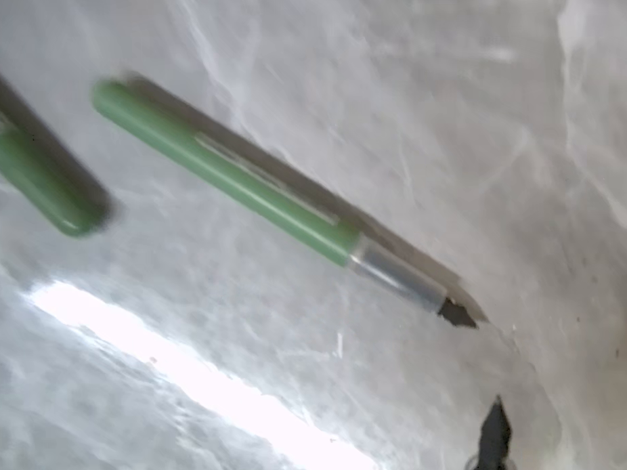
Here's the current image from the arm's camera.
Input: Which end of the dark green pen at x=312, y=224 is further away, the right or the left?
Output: left
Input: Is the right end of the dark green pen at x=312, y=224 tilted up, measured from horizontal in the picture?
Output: no
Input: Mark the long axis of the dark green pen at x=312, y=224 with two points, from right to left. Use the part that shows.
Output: x=476, y=323 and x=92, y=91
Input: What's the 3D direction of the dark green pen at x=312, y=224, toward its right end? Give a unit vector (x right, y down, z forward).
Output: (0.85, 0.50, -0.19)
